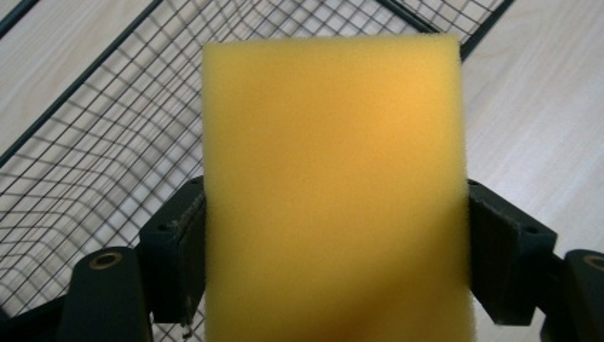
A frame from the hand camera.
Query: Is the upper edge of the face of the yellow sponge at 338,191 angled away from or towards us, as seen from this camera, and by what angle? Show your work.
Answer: Normal (right, down, forward): (-0.02, -0.01, -1.00)
Result: Towards by 4°.
